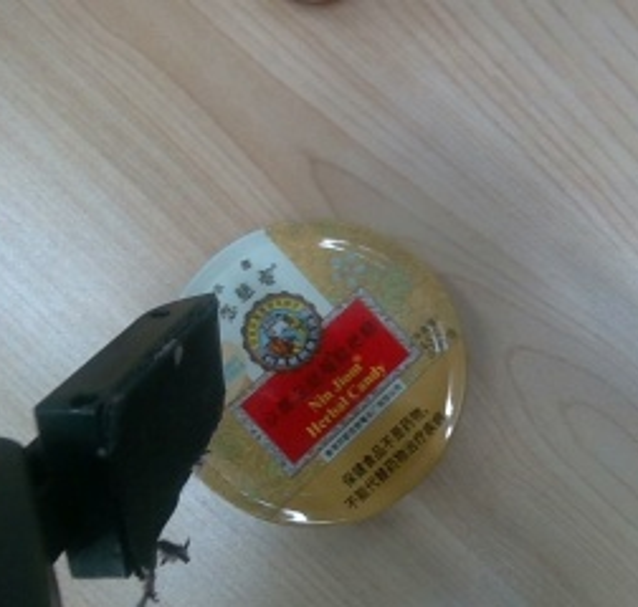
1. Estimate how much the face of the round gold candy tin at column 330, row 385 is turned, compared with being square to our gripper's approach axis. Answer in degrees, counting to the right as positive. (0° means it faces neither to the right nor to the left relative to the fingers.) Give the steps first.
Normal (right, down, forward): x=-0.02, y=-0.09, z=-1.00
Fingers: x=0.10, y=-0.31, z=0.95
Result: 5
